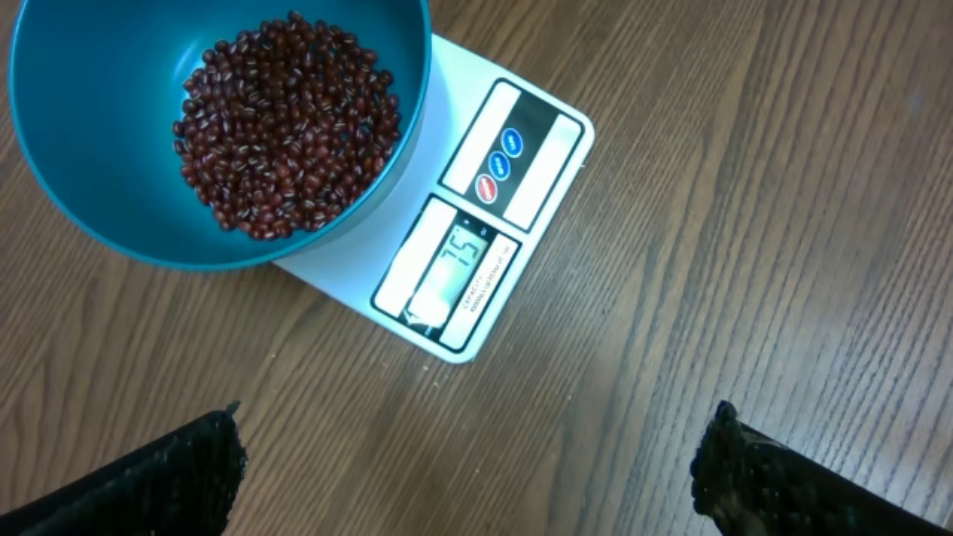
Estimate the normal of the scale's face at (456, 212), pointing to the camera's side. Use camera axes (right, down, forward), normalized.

[0.02, -0.05, -1.00]

